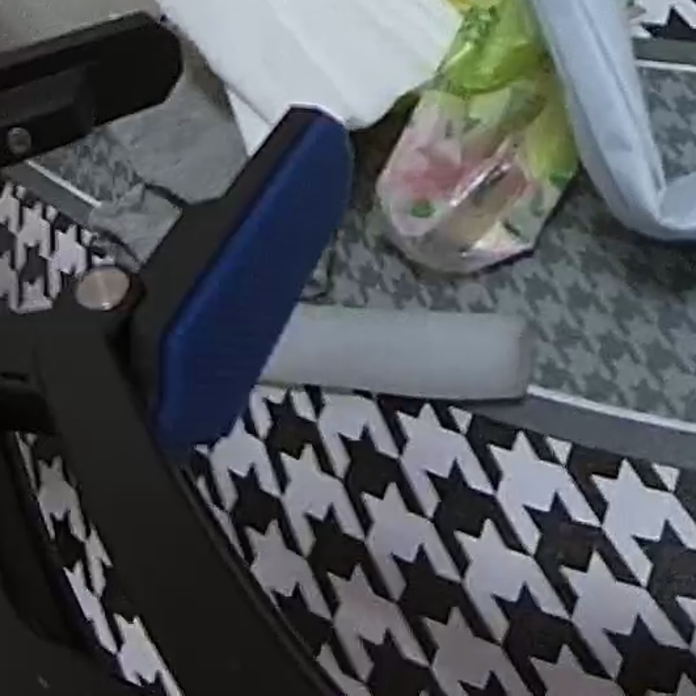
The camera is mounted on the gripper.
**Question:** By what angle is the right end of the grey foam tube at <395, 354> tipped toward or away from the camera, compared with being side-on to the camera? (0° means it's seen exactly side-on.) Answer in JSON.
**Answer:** {"direction": "toward", "degrees": 26}

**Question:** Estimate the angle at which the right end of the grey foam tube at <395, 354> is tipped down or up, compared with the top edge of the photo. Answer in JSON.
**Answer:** {"direction": "down", "degrees": 4}

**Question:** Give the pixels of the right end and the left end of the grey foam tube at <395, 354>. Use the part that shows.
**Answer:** <532, 359> and <260, 340>

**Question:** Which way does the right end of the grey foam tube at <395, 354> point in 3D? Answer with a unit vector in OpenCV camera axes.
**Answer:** x=0.88, y=0.04, z=-0.48

